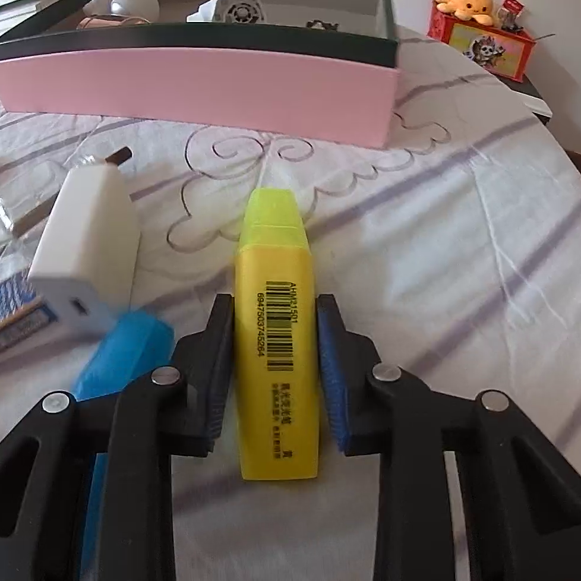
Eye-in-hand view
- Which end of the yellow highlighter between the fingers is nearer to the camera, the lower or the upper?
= the lower end
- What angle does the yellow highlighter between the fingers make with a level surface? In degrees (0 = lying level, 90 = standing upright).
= 10 degrees
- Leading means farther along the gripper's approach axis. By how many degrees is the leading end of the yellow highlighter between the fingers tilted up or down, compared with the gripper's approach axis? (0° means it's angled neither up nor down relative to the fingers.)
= up by 44 degrees
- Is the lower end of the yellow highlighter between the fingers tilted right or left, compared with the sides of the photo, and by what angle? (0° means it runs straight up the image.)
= right by 1 degree
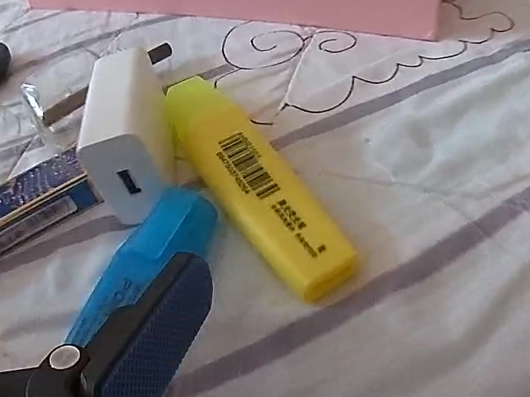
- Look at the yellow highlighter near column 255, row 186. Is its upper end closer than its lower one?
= no
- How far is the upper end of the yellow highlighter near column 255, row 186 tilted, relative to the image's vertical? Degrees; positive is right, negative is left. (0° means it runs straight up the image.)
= -38
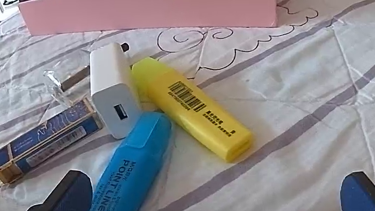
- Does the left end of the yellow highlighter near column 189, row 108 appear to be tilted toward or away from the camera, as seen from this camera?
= away from the camera
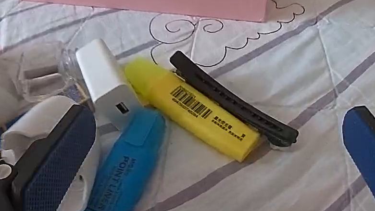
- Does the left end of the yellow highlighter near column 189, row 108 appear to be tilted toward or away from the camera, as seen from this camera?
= away from the camera
